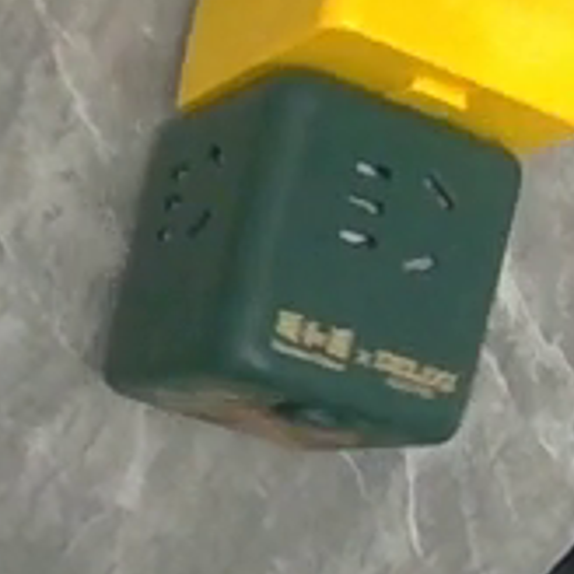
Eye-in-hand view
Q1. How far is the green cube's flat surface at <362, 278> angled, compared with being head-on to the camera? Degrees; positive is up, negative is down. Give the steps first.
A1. Normal (right, down, forward): [0.52, -0.03, -0.85]
Result: 2

